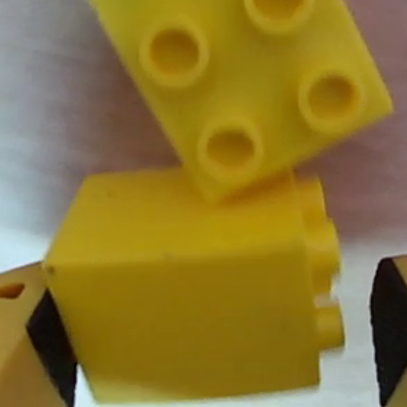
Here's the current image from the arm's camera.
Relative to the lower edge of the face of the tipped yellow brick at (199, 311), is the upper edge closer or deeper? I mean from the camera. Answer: Closer.
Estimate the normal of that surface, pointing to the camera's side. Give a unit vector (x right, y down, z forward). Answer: x=-0.06, y=0.40, z=-0.91
